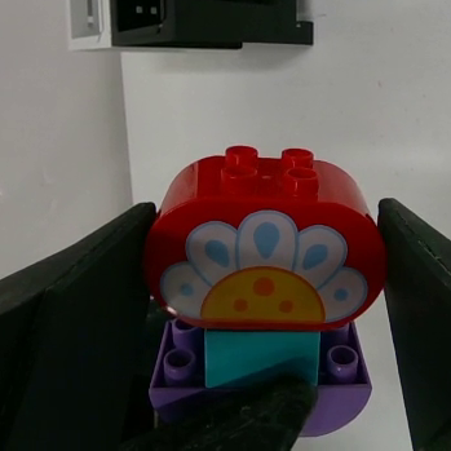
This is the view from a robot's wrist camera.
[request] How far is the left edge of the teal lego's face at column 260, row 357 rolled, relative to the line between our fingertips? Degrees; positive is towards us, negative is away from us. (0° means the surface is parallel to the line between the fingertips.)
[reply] 3
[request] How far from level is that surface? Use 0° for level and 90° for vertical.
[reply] 52 deg.
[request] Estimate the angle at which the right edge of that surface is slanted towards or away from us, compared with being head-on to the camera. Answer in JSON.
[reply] {"direction": "none", "degrees": 0}
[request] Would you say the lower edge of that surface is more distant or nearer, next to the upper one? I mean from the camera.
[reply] More distant.
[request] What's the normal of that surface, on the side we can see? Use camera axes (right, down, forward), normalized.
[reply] (-0.06, 0.44, -0.90)
